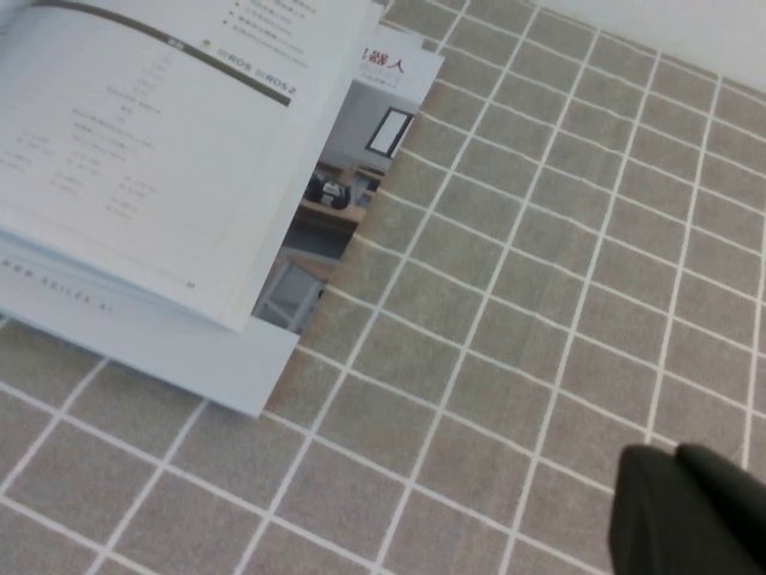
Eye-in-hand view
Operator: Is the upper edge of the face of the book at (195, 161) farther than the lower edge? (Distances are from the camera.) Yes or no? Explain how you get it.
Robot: Normal (right, down, forward): [0.43, -0.51, -0.75]
Result: yes
